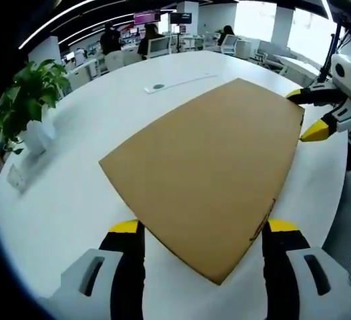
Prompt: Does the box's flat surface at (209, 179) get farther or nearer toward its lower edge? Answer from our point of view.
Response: nearer

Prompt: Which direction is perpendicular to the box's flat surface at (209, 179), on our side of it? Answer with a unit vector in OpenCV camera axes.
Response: (-0.09, -0.59, -0.81)

